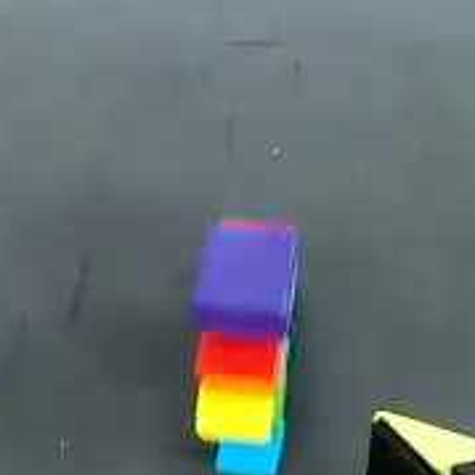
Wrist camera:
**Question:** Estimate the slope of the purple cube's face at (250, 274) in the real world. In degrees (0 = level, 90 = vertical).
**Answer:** 13°.

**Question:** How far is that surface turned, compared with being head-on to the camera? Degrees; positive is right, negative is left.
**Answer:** -1

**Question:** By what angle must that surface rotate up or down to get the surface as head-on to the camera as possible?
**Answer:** Turn it down by 35°.

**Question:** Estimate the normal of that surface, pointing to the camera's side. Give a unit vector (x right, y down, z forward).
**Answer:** x=-0.04, y=-0.63, z=-0.77

